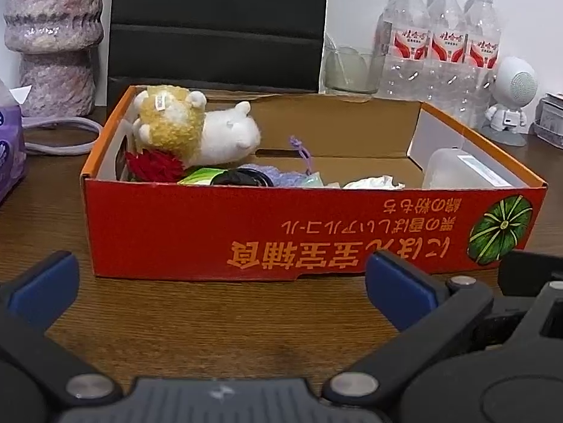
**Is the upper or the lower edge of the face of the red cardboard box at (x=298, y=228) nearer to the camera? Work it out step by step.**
Normal (right, down, forward): x=0.16, y=0.54, z=-0.83
Result: Upper

